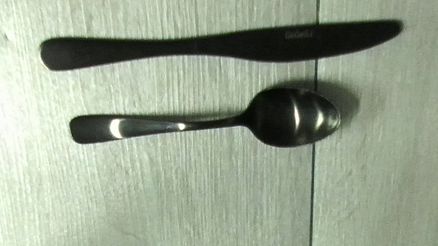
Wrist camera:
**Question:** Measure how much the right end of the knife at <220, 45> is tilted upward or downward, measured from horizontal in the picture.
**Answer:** 3° upward

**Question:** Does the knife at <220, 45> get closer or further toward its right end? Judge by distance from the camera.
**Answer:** closer

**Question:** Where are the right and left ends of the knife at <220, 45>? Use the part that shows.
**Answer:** <401, 37> and <40, 54>

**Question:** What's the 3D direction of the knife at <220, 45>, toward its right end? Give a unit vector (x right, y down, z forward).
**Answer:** (0.98, -0.03, -0.17)

